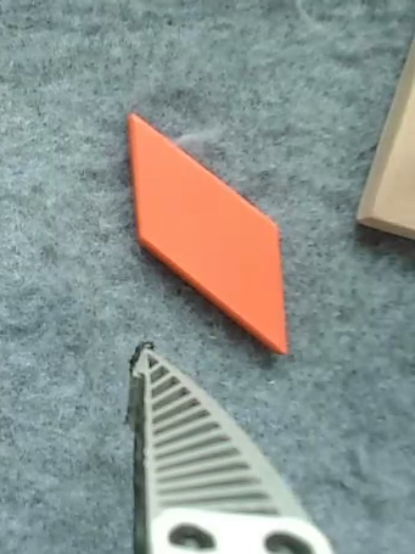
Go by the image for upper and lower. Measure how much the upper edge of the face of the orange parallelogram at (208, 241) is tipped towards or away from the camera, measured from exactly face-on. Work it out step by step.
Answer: Normal (right, down, forward): (0.19, -0.04, -0.98)
Result: 6° away from the camera.
